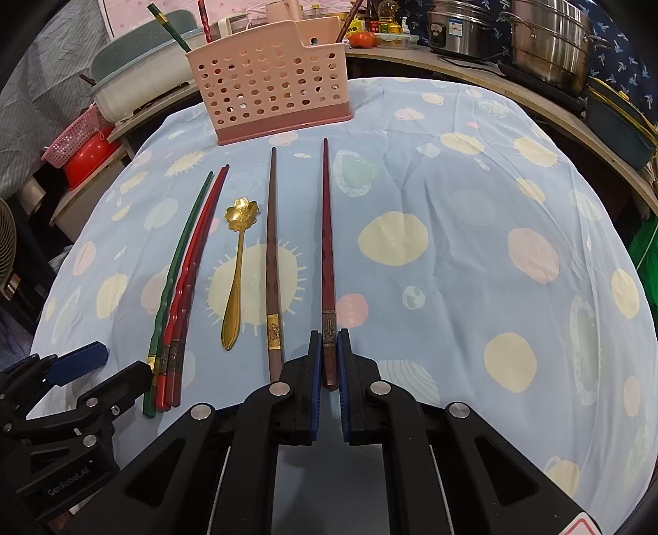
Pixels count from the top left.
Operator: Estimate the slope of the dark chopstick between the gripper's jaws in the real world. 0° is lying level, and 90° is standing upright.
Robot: 1 deg
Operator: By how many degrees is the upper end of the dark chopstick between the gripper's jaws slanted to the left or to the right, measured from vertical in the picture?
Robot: 1 deg to the left
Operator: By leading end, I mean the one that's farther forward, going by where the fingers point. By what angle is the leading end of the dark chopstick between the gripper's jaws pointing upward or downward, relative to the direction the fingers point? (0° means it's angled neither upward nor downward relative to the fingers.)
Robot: 41 deg upward
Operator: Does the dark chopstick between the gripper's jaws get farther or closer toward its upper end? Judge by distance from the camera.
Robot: farther
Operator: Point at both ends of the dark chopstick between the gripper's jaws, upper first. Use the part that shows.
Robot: (325, 138) and (330, 390)
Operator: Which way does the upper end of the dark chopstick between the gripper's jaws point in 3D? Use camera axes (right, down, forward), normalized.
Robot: (-0.02, -0.80, 0.60)
